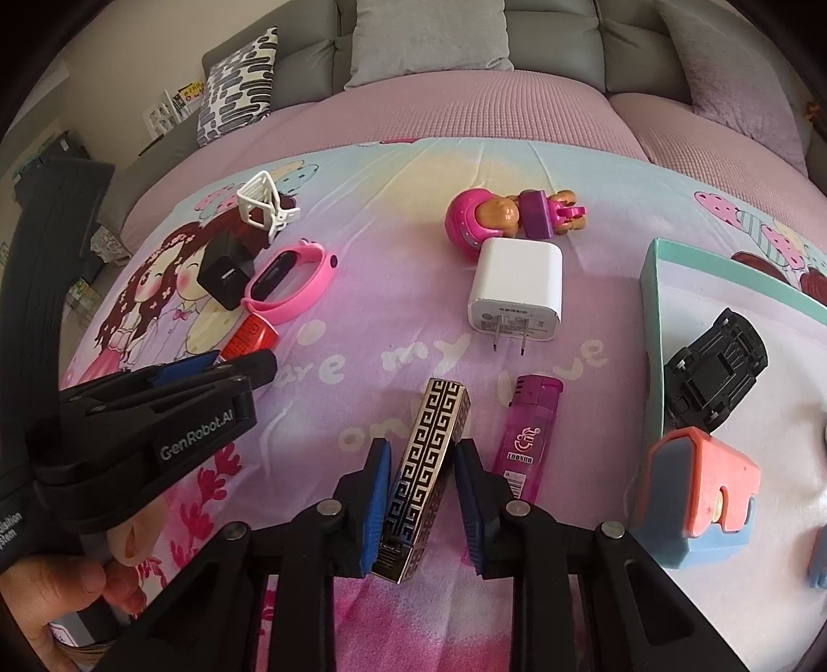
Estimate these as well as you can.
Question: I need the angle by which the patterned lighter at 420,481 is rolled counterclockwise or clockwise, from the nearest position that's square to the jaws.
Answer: 20 degrees clockwise.

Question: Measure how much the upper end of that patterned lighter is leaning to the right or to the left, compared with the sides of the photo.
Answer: 16 degrees to the right.

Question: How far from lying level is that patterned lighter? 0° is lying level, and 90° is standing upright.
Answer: 2 degrees.

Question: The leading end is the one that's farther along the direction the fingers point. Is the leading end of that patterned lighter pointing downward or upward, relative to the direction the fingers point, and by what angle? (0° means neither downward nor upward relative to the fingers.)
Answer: 53 degrees upward.

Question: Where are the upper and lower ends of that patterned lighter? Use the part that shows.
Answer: 449,380 and 390,581

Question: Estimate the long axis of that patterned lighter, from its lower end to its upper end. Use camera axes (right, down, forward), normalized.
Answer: [0.28, -0.85, 0.44]

